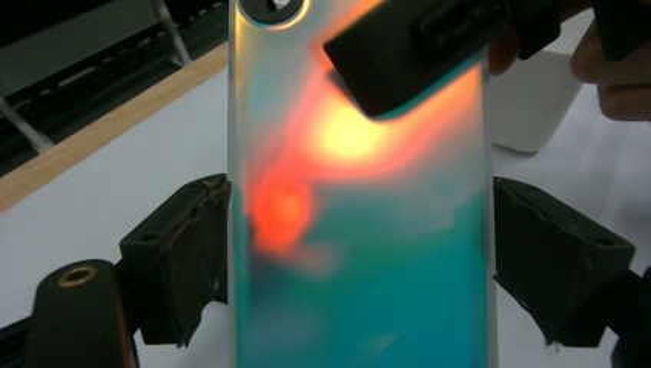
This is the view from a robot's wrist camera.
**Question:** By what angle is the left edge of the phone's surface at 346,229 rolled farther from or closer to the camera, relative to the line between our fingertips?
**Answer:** 3° farther.

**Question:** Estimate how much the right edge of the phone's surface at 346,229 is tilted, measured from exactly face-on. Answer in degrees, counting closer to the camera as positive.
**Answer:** 0

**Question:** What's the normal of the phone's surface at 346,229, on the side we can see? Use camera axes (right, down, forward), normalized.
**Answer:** x=-0.06, y=-0.04, z=-1.00

